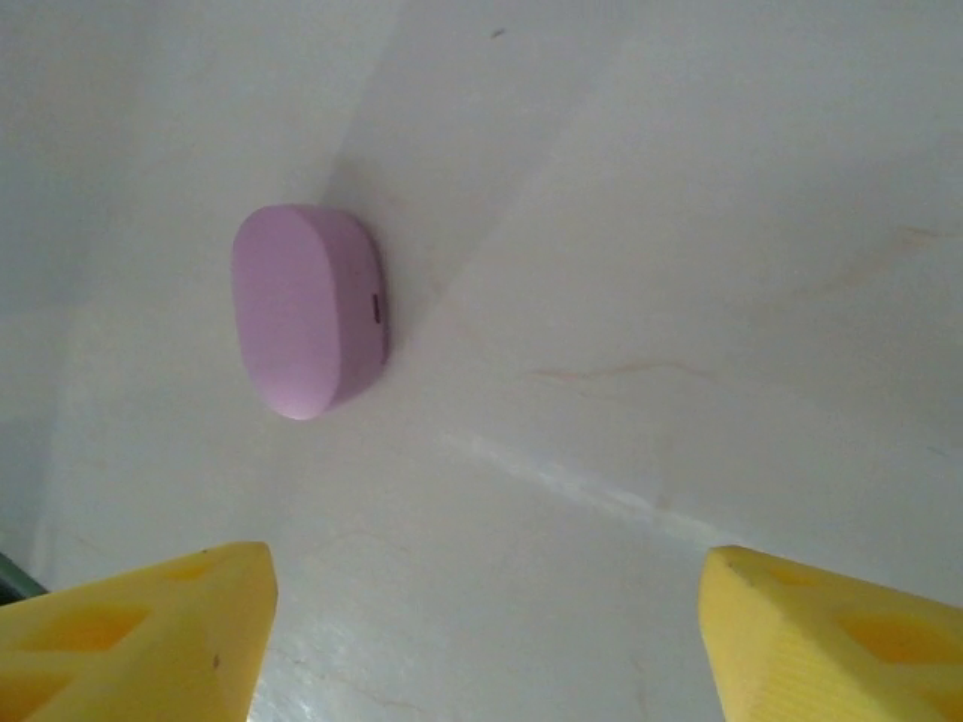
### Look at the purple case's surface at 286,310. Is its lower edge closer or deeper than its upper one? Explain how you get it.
Normal (right, down, forward): (-0.48, 0.22, -0.85)
Result: deeper

